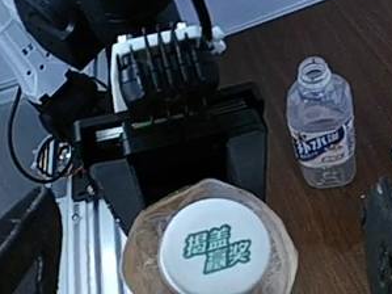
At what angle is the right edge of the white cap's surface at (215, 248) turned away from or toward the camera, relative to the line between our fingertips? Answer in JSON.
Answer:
{"direction": "away", "degrees": 7}
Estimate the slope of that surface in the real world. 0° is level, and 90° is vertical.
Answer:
25°
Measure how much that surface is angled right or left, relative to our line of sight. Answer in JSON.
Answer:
{"direction": "right", "degrees": 6}
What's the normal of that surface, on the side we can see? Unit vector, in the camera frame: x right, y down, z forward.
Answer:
(0.07, -0.33, -0.94)
